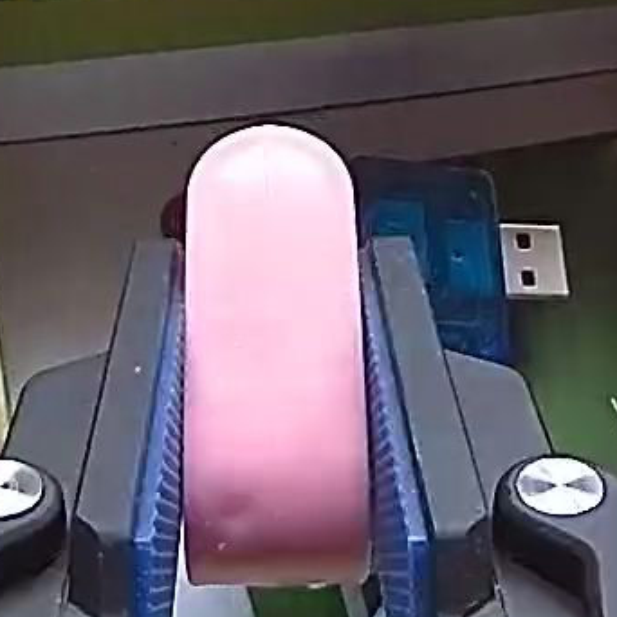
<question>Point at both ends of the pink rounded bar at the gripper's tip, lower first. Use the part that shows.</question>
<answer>(282,585) and (272,126)</answer>
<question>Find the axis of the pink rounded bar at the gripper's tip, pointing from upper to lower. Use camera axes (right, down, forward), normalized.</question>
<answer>[0.04, 0.93, -0.35]</answer>
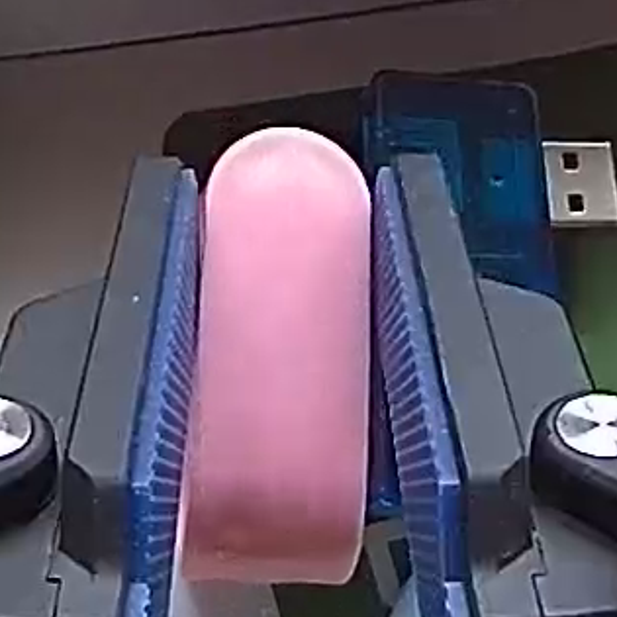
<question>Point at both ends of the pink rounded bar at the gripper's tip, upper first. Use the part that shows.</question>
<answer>(290,128) and (268,584)</answer>
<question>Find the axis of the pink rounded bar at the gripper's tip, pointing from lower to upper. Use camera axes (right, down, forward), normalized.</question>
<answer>[0.04, -0.98, 0.20]</answer>
